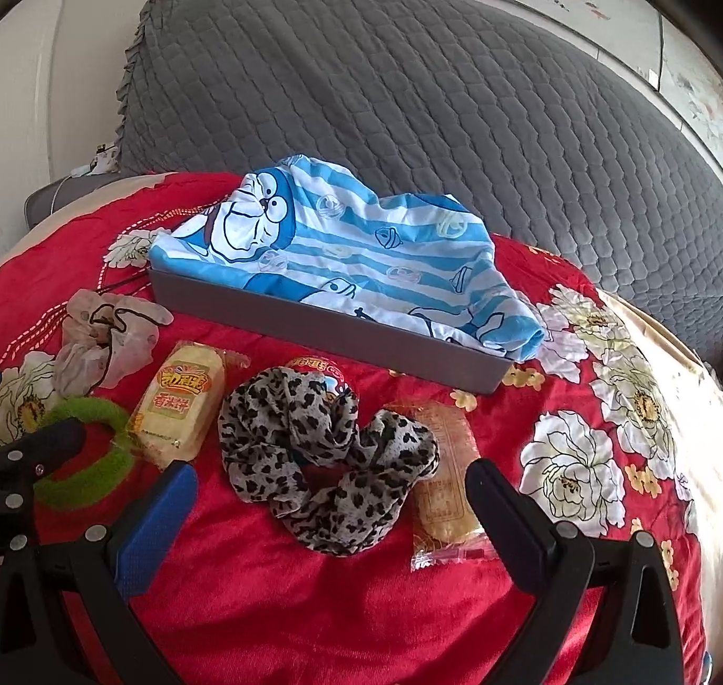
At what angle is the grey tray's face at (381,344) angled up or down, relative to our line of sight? down by 36°
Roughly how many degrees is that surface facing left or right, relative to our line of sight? left by 11°
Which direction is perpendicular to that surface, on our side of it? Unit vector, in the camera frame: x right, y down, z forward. [-0.21, 0.58, -0.79]
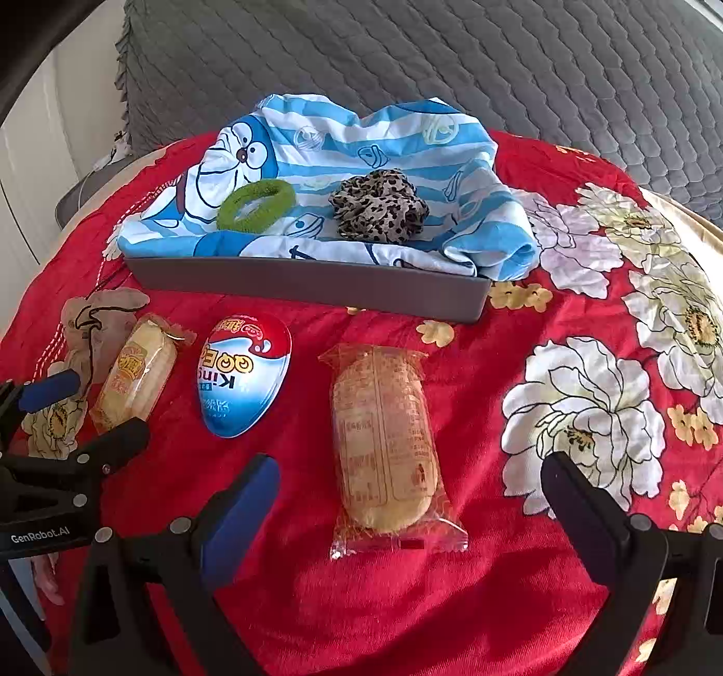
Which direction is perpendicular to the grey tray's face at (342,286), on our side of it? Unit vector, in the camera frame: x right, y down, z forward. [-0.25, 0.78, -0.57]
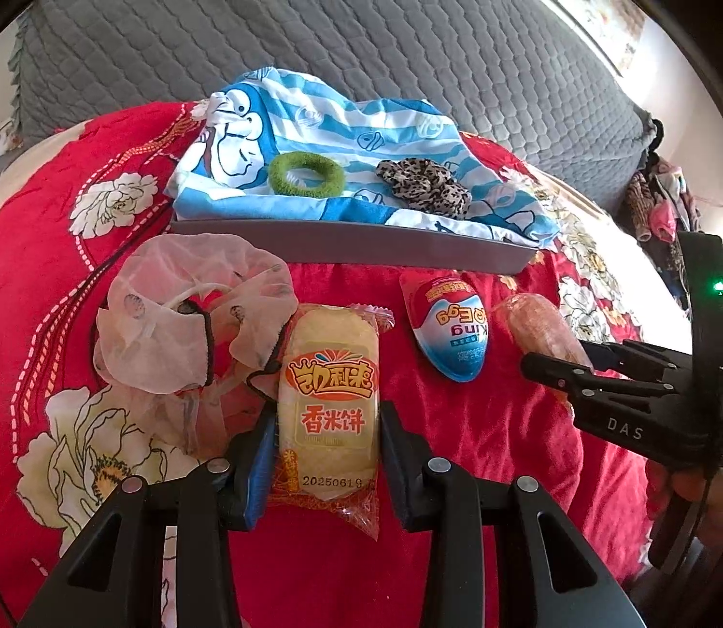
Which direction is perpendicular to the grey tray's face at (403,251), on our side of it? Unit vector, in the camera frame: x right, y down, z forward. [0.19, 0.79, -0.58]
